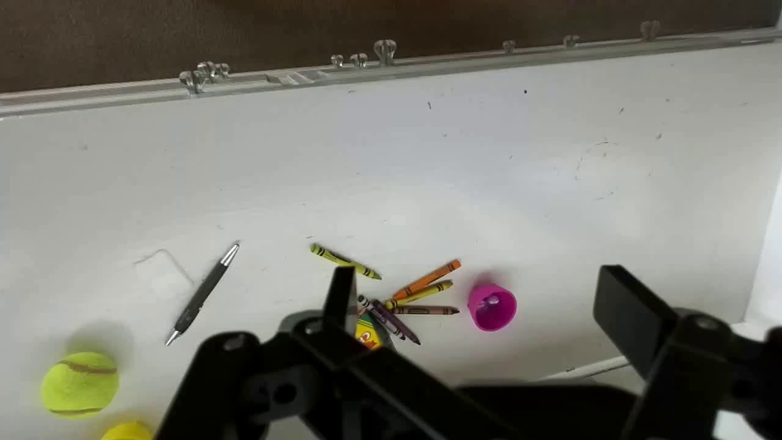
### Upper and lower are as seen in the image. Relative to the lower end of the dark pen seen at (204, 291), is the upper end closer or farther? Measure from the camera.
closer

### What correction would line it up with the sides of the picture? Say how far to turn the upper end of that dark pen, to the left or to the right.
turn it 34° to the left

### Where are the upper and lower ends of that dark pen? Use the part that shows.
(238, 241) and (167, 346)

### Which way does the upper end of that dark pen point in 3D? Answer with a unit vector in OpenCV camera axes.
x=0.58, y=-0.81, z=-0.09

